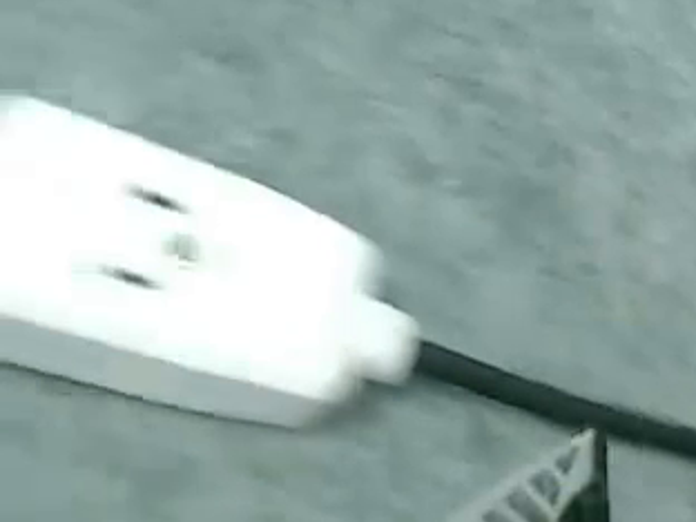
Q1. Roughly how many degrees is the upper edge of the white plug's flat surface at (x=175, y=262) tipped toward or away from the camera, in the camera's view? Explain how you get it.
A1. Normal (right, down, forward): [0.26, -0.41, -0.88]
Result: Away by 24 degrees

